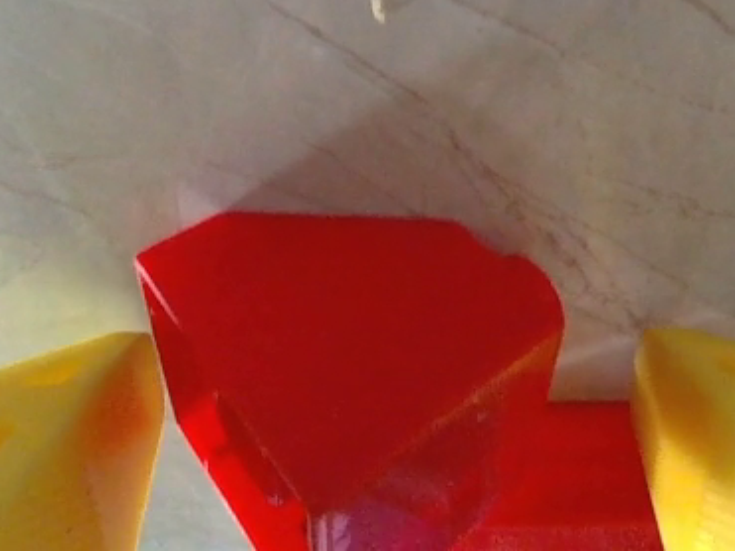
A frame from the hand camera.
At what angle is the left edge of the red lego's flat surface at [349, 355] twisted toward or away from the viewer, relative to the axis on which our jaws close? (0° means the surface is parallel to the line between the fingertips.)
Toward by 2°
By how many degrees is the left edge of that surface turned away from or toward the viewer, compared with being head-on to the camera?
0°
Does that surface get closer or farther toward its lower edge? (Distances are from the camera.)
Closer
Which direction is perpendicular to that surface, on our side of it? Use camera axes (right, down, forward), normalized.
(0.01, -0.62, -0.79)
